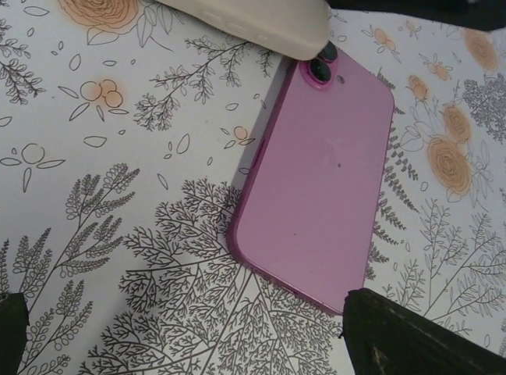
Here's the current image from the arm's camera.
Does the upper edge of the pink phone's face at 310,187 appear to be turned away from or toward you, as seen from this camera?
Away from me.
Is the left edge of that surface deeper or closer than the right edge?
Closer.
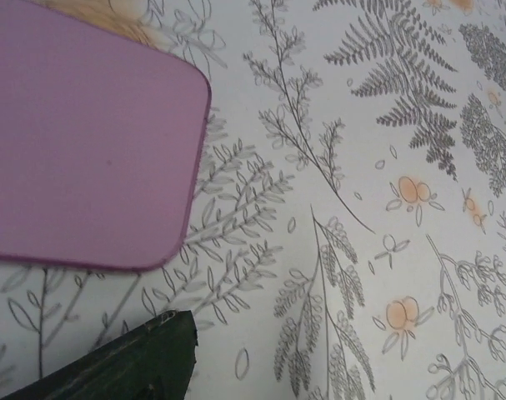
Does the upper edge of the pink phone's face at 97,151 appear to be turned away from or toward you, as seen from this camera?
Away from me.
